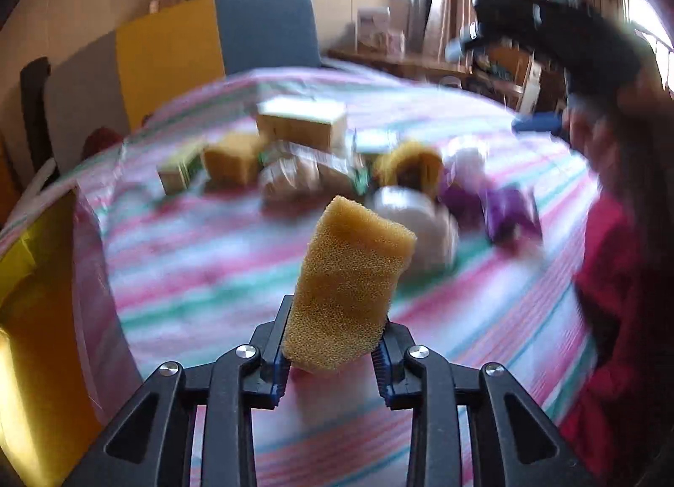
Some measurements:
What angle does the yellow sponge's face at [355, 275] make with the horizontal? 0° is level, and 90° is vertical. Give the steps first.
Normal (right, down, forward): (0.07, 0.00, -1.00)
Up: (0.03, -0.68, -0.74)
Result: 43 deg.
